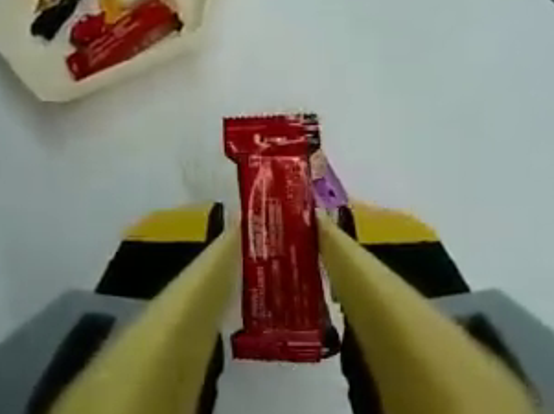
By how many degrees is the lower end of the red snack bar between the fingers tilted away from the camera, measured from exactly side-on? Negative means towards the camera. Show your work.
Ends: lower (x=294, y=363); upper (x=267, y=115)
Axis, upper to lower (right, down, forward): x=0.09, y=0.96, z=-0.28
Result: -13
